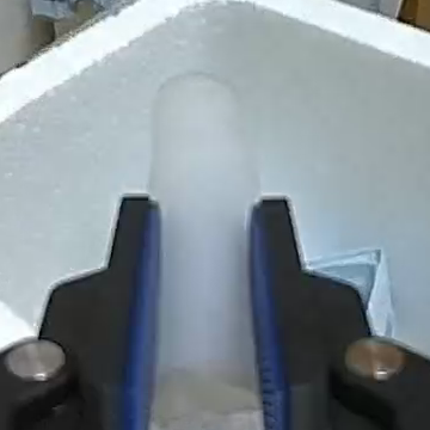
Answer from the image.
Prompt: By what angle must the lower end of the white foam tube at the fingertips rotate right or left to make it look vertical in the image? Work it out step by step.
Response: Ends: lower (210, 393); upper (197, 74)
Result: turn it left by 2°

